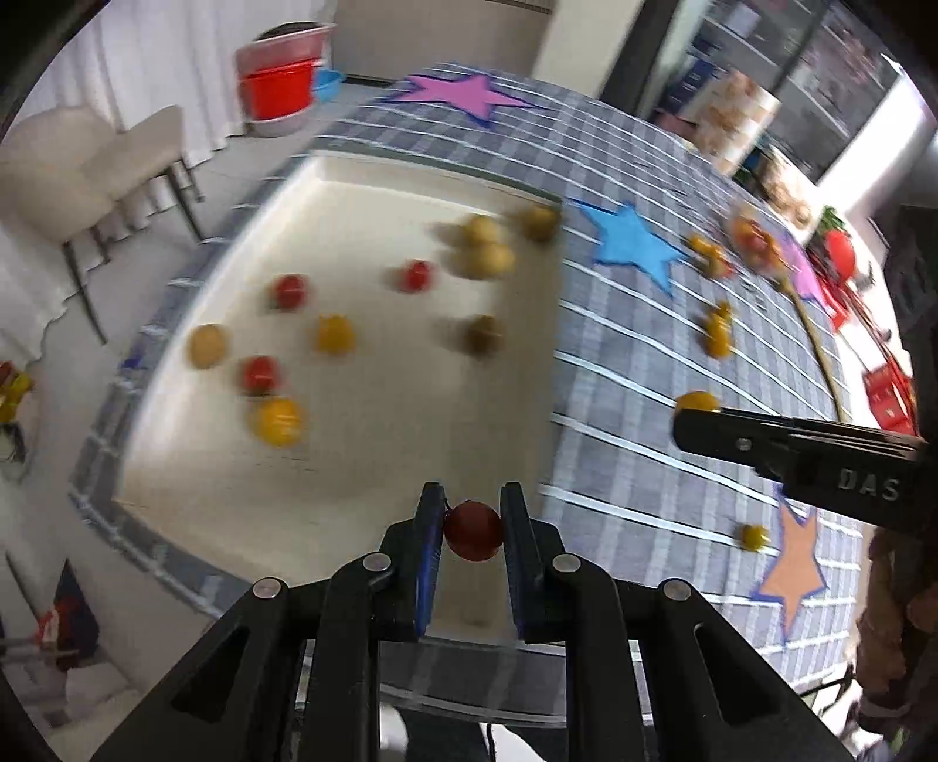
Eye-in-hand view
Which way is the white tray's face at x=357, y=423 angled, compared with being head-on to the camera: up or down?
Up.

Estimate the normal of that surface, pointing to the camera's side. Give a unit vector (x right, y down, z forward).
x=0.18, y=-0.42, z=-0.89

